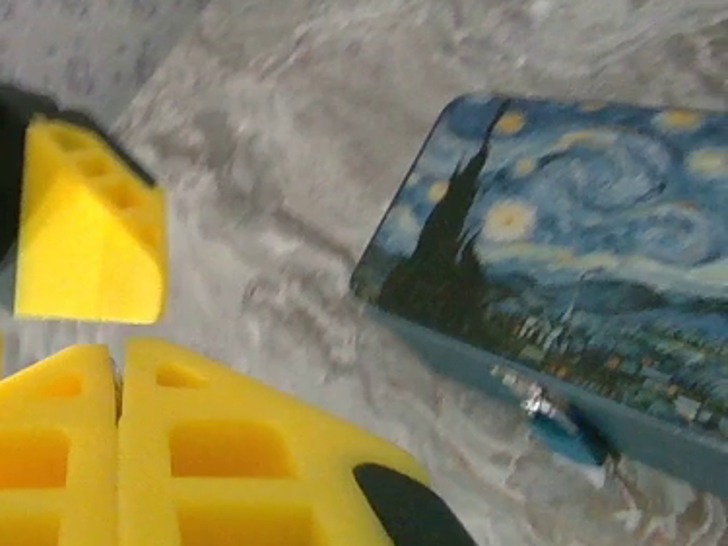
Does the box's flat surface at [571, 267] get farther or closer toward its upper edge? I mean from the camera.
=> farther
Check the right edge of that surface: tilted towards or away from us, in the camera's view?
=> towards
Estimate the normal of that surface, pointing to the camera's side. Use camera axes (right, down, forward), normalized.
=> [-0.47, -0.48, -0.74]
